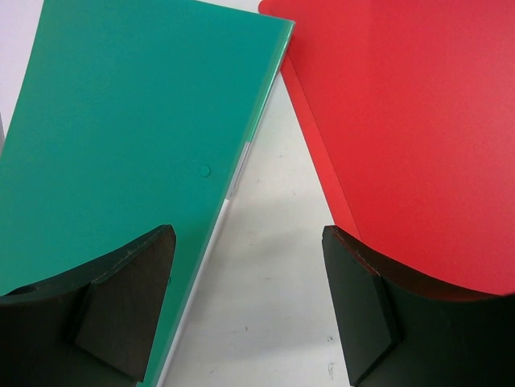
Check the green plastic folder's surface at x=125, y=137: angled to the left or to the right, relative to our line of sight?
to the left
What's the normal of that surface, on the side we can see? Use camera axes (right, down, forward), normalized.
(-0.29, -0.02, -0.96)
